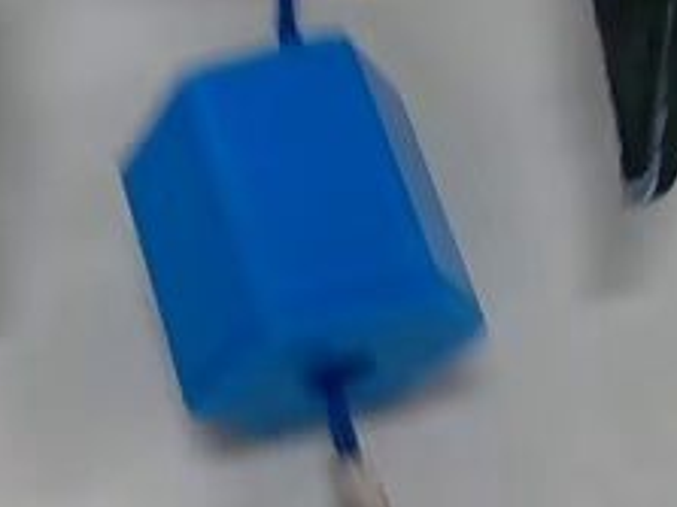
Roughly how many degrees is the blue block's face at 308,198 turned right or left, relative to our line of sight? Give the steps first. Normal (right, down, forward): (0.05, -0.49, -0.87)
Result: Right by 2 degrees
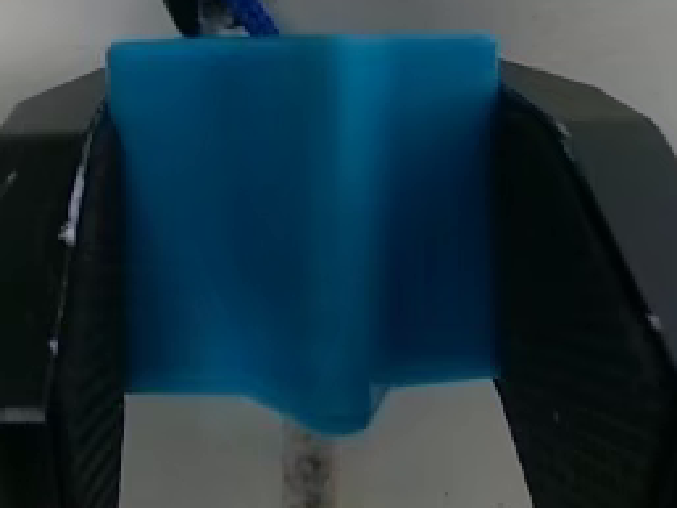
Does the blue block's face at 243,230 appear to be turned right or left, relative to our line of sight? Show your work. Normal (right, down, forward): (-0.18, 0.20, -0.96)
Result: Left
